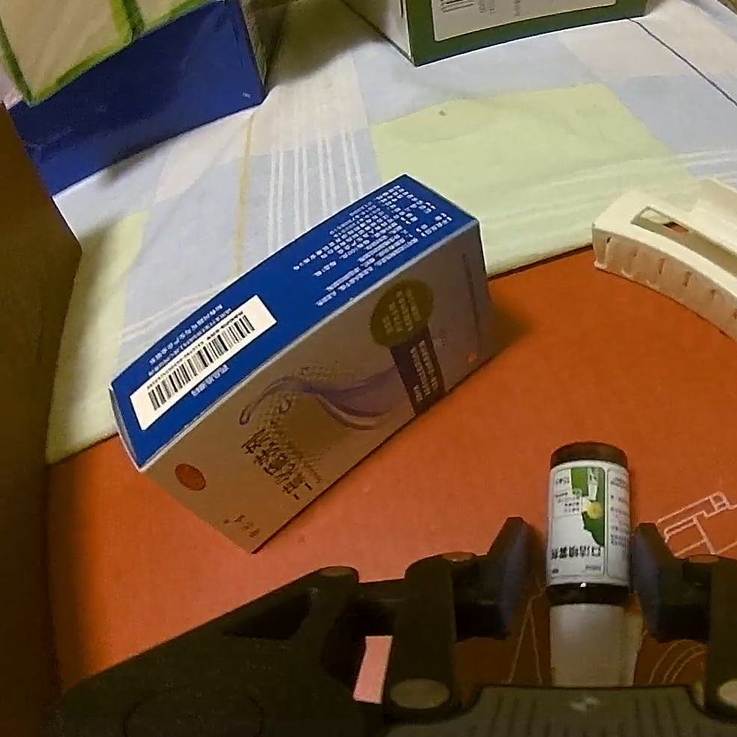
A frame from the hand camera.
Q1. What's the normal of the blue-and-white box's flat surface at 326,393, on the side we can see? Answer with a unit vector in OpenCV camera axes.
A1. x=0.53, y=0.54, z=-0.65

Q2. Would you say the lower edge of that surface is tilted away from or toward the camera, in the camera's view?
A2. Away from the camera.

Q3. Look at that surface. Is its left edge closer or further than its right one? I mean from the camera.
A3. Closer.

